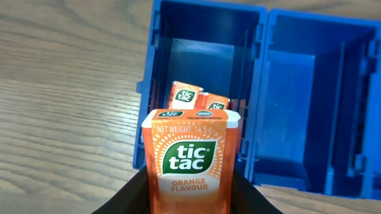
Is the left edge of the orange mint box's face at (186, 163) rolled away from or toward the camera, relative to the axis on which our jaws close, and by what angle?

6° toward

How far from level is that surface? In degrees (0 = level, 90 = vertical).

14°

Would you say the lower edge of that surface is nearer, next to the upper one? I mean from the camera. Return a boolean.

false

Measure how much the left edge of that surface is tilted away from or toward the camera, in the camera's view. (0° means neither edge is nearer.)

2° toward

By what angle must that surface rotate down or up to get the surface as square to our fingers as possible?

turn it 14° down

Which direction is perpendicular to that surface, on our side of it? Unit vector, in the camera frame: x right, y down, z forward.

x=0.05, y=0.21, z=-0.98

